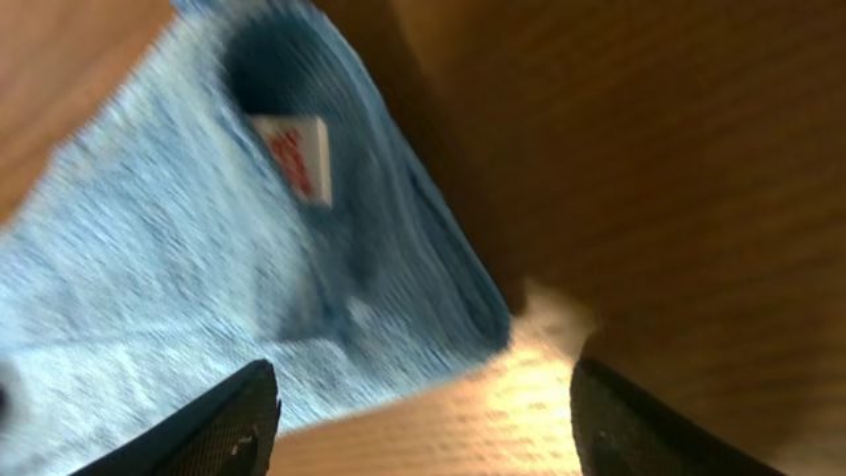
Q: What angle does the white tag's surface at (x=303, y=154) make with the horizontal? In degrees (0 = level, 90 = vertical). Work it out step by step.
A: Normal (right, down, forward): x=-0.33, y=0.16, z=-0.93
Up: x=-0.43, y=0.21, z=-0.88
Result: 8°.
